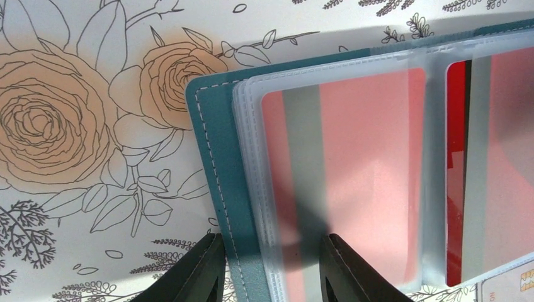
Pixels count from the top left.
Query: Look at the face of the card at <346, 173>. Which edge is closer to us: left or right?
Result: the left edge
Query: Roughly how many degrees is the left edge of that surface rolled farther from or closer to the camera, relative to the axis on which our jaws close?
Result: 13 deg closer to the camera
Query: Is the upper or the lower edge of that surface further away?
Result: the lower edge
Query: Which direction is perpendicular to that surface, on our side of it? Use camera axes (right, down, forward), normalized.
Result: x=0.21, y=0.28, z=-0.94
